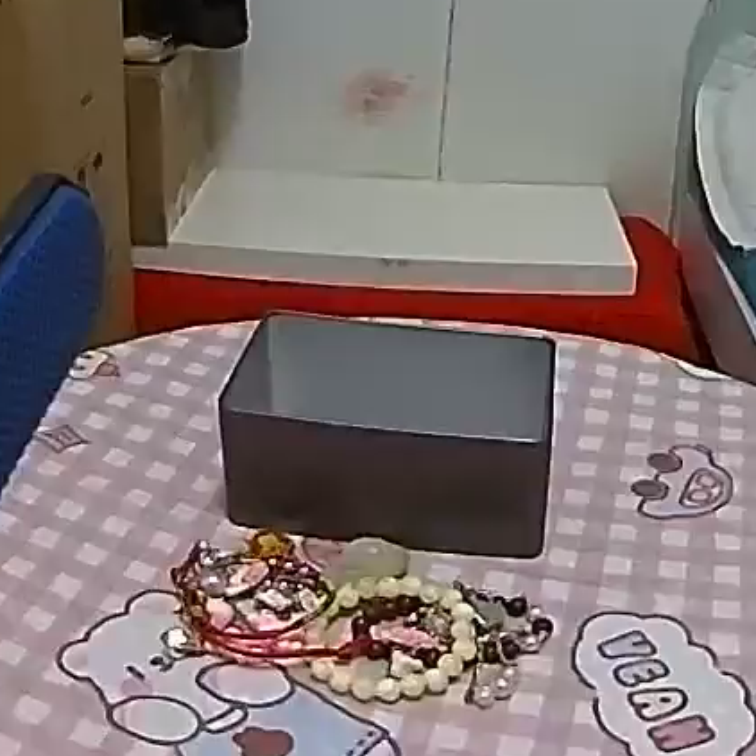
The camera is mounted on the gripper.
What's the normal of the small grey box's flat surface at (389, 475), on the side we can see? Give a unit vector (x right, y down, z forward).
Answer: (-0.15, 0.51, -0.84)
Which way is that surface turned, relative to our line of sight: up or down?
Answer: Down.
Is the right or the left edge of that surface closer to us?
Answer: Right.
